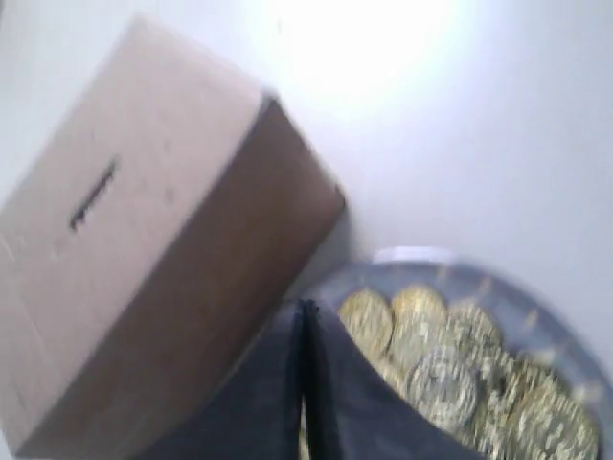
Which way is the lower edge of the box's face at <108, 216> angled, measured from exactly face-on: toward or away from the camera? toward
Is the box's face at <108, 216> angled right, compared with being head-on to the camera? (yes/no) no
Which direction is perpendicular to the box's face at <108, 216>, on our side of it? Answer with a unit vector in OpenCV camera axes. (-0.44, -0.30, -0.85)
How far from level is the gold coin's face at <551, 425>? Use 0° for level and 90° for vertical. 0°
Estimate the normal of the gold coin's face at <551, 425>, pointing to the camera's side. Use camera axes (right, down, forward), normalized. (-0.43, -0.34, -0.84)
